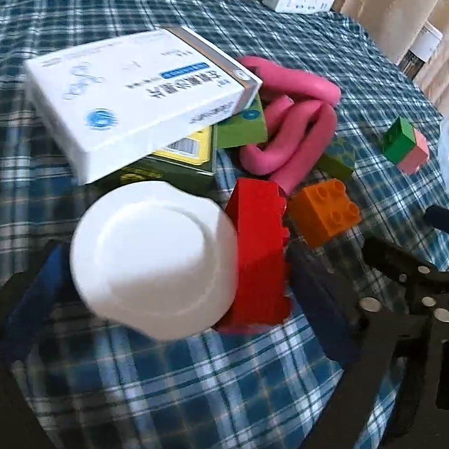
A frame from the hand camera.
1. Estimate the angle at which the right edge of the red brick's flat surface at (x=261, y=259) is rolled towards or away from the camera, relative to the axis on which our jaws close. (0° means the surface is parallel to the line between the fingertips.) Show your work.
Normal (right, down, forward): (0.25, -0.42, -0.87)
Line between the fingertips: (0.98, -0.01, 0.18)
Result: 5° away from the camera
